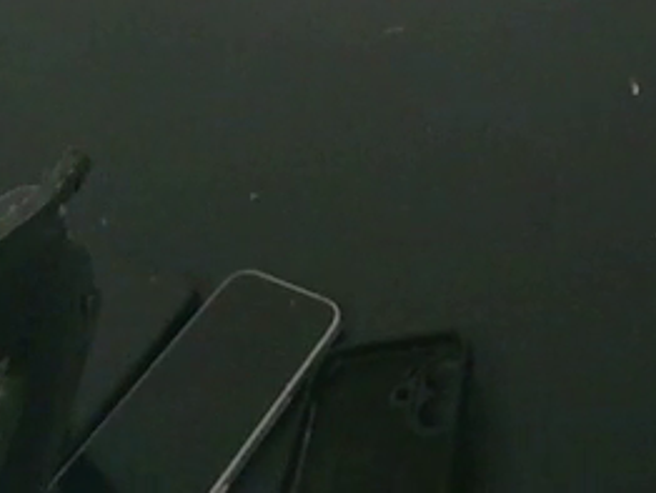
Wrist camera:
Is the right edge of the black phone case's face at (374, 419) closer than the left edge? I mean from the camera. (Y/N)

Y

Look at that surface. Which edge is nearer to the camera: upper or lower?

The lower edge.

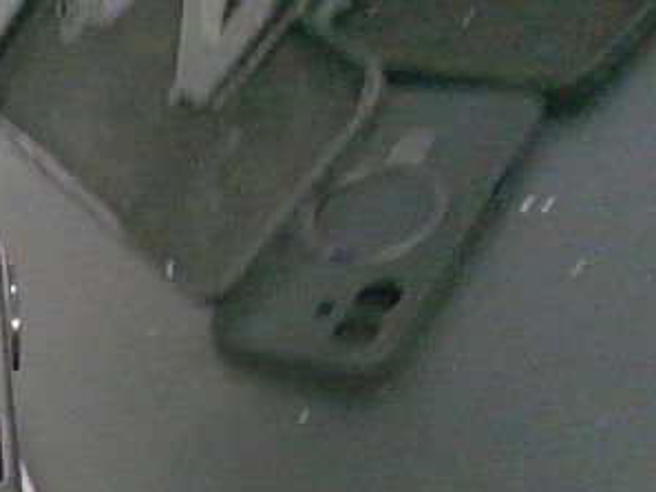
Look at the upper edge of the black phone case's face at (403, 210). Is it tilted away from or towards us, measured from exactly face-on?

Away.

